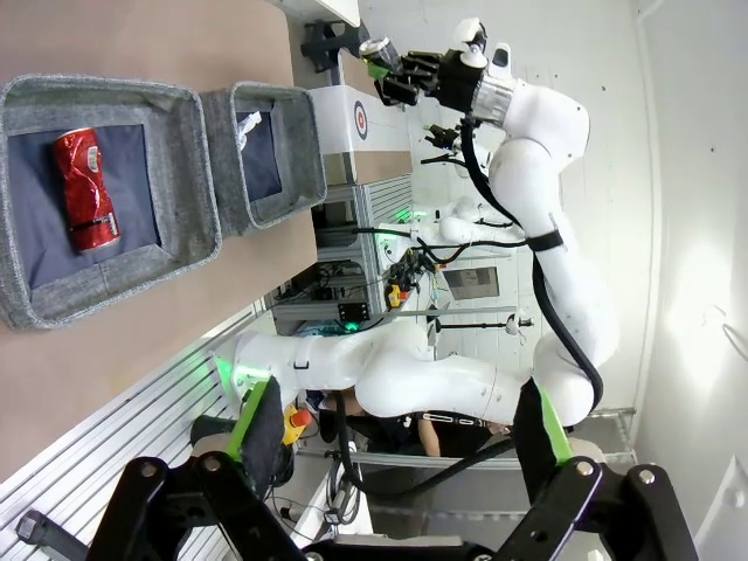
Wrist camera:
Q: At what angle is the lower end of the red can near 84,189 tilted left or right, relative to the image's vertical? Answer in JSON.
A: {"direction": "right", "degrees": 12}
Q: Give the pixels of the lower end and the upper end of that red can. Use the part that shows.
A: 99,248 and 73,130
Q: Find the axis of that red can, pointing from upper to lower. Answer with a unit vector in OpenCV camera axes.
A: [0.13, 0.93, 0.35]
